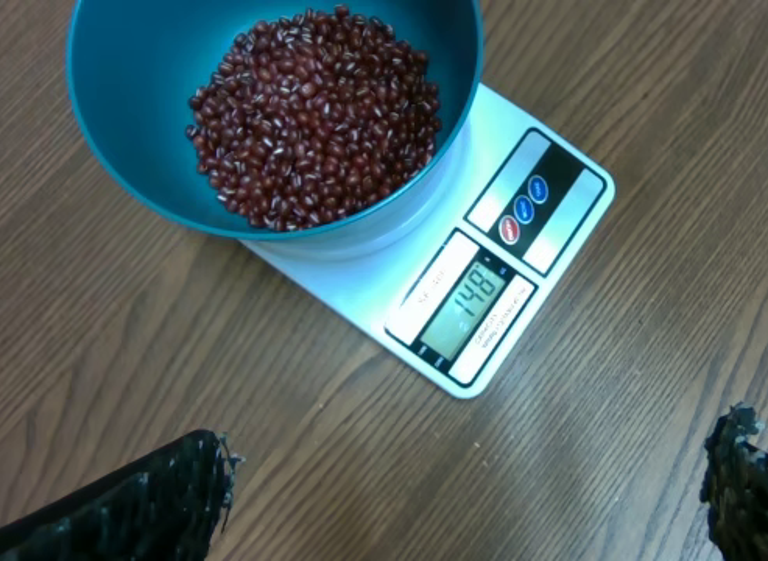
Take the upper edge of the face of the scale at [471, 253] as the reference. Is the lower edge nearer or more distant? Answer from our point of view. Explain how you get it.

Normal (right, down, forward): [-0.06, -0.12, -0.99]
Result: Nearer.

